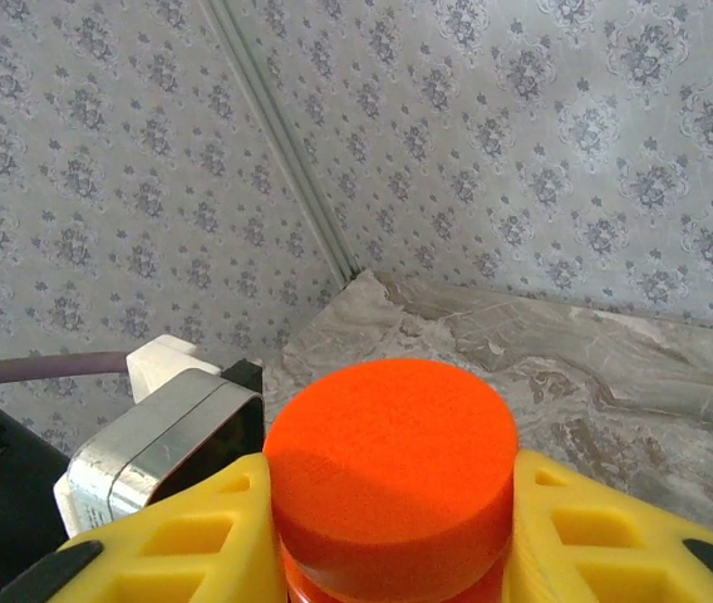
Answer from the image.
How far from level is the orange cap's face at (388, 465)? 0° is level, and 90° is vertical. 16 deg
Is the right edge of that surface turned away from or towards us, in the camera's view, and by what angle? 5 deg towards us
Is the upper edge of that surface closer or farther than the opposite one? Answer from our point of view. farther
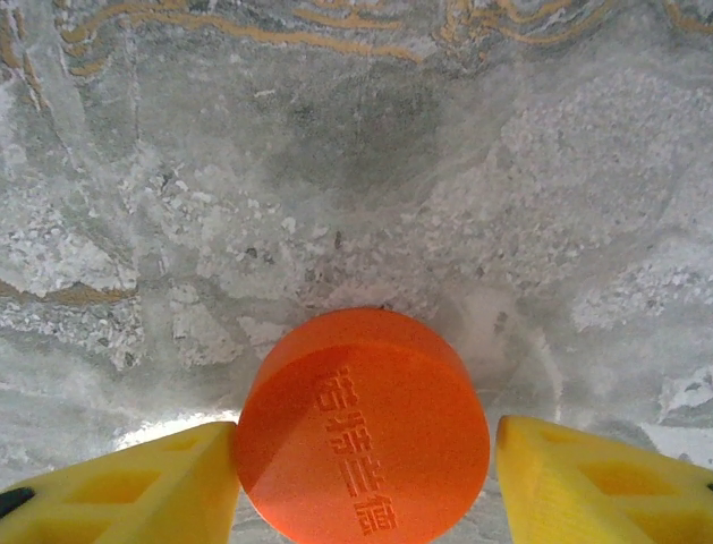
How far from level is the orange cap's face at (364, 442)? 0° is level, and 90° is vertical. 1 deg
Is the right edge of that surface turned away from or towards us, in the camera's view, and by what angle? 1 deg away from us
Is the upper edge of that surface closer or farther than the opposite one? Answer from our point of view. closer
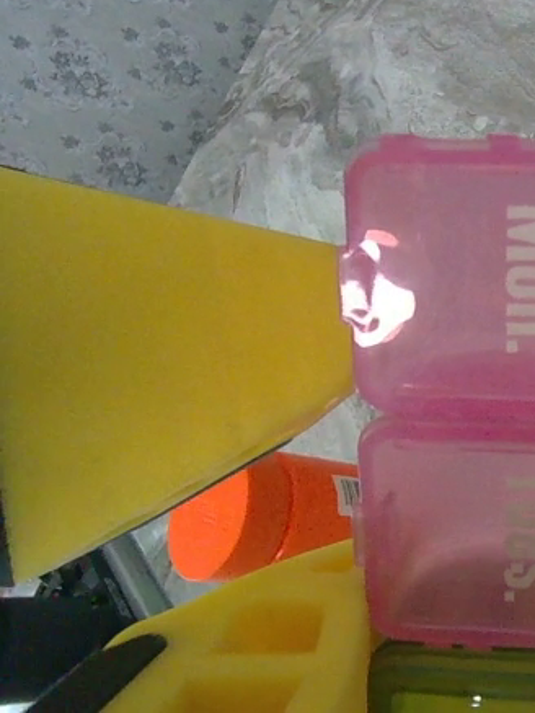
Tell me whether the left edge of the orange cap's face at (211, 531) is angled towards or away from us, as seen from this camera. away from us
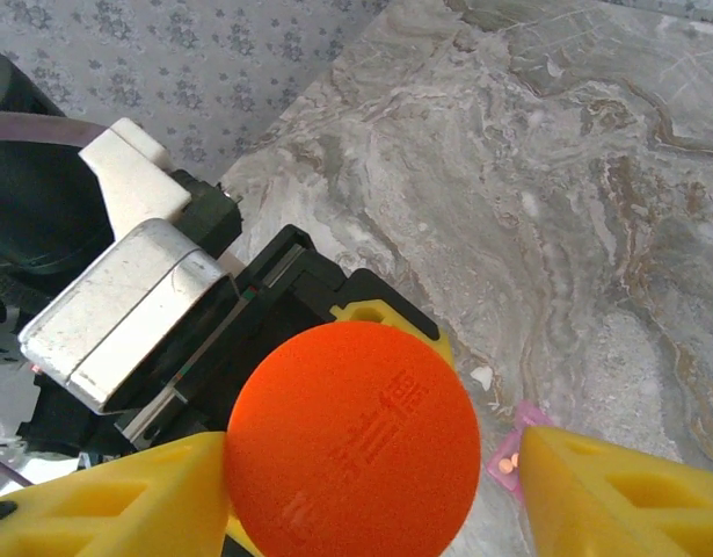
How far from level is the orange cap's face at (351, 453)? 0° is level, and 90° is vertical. 31 deg
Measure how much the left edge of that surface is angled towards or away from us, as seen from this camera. 2 deg towards us
